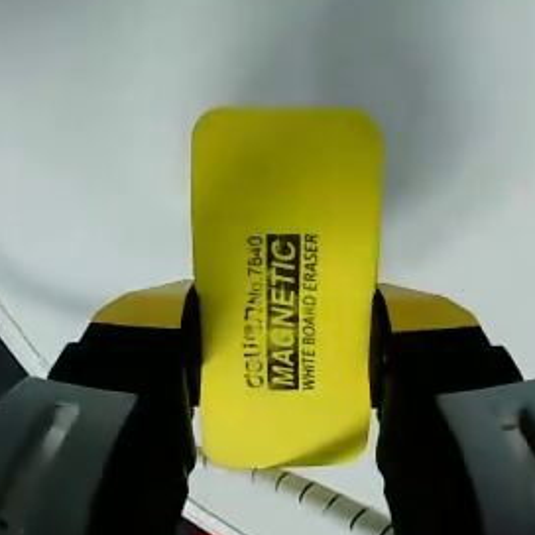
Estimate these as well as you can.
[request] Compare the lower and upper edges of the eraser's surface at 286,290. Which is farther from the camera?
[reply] The lower edge.
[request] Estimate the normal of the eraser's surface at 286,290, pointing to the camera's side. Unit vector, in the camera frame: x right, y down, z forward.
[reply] [-0.01, 0.22, -0.98]
